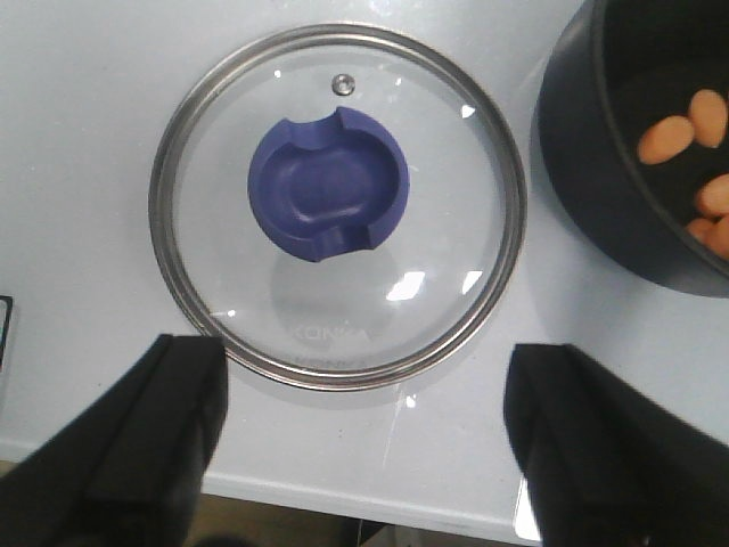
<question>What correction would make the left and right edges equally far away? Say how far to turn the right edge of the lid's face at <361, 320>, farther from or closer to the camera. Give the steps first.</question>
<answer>Normal (right, down, forward): x=-0.01, y=-0.03, z=-1.00
Result: turn it farther from the camera by 1°</answer>
